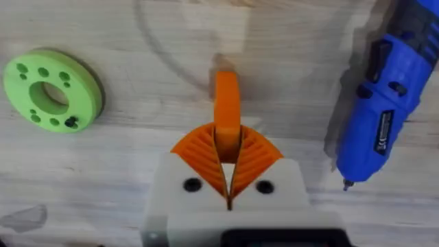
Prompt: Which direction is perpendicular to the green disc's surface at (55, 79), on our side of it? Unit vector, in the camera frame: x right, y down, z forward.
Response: [-0.05, 0.57, -0.82]

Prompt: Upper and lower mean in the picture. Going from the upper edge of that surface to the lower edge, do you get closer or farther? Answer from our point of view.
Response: farther

